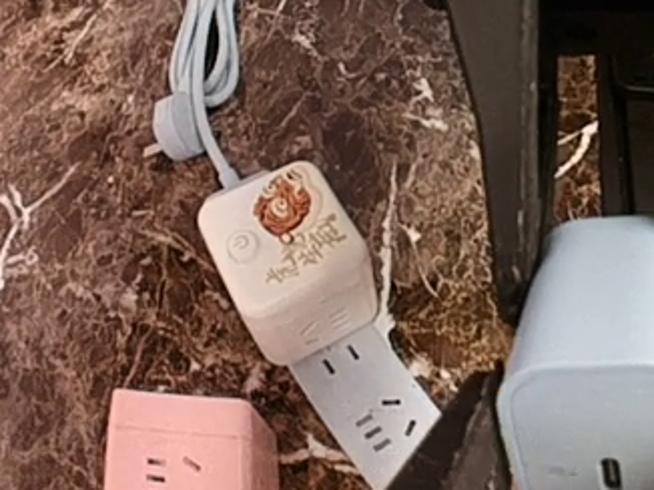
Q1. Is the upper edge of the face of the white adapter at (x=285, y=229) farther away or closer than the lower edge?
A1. Farther away

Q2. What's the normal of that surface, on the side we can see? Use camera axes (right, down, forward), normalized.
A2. [-0.12, -0.49, -0.86]

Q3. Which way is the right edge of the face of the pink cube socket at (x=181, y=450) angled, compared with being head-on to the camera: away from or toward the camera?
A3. Toward

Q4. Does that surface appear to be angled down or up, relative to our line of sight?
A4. Up

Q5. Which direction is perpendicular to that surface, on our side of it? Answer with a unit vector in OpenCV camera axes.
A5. [-0.10, -0.49, -0.86]

